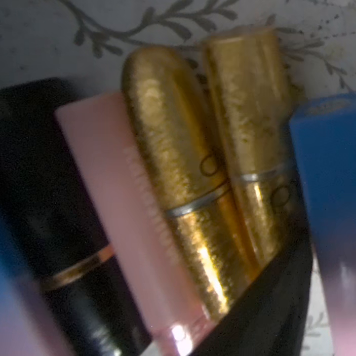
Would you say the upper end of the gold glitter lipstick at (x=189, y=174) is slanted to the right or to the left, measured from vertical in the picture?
left

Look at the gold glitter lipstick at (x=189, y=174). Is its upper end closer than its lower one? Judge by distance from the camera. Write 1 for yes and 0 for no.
1

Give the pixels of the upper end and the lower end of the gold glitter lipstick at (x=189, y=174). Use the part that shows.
(x=144, y=47) and (x=235, y=307)

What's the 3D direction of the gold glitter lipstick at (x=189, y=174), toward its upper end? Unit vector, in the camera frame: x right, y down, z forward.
x=-0.36, y=-0.91, z=-0.21

